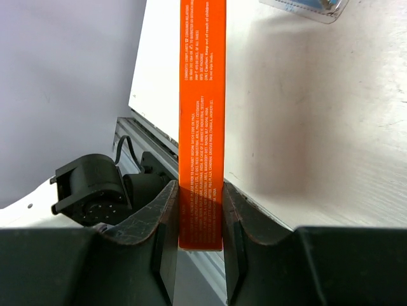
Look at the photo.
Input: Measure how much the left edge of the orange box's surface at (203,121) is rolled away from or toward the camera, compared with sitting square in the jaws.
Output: 1 deg away
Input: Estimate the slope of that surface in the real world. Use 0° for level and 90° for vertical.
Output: 53 deg
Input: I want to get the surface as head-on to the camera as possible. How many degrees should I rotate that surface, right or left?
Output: turn it 1 deg right
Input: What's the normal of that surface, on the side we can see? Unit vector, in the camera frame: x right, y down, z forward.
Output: [-0.01, 0.04, -1.00]
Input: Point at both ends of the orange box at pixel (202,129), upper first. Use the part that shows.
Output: (202,0) and (202,250)
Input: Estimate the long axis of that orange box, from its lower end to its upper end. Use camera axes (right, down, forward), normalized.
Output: [0.00, -1.00, -0.04]
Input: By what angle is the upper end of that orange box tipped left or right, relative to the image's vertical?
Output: 0 deg
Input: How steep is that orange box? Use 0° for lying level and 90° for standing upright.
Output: 4 deg
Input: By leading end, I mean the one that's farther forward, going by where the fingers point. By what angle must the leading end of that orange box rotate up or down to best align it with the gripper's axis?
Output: turn it 43 deg down
